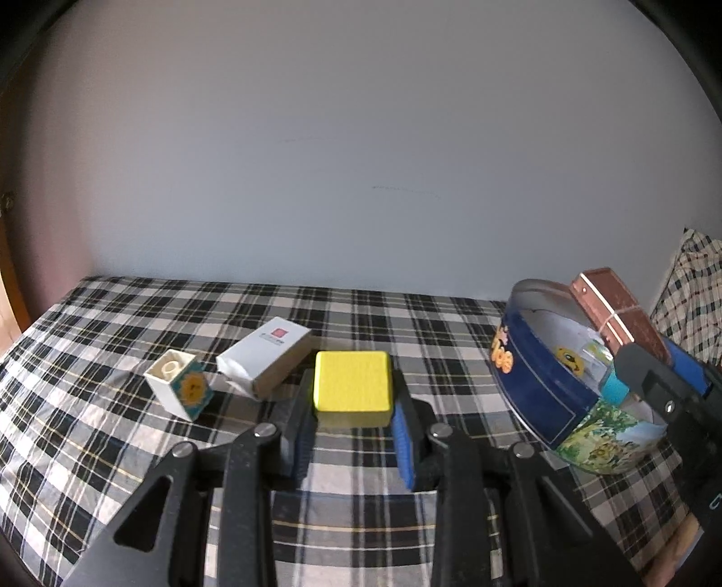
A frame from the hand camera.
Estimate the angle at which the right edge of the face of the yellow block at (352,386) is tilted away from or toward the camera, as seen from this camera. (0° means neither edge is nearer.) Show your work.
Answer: Normal (right, down, forward): [0.01, -0.60, -0.80]
Result: Toward by 1 degree
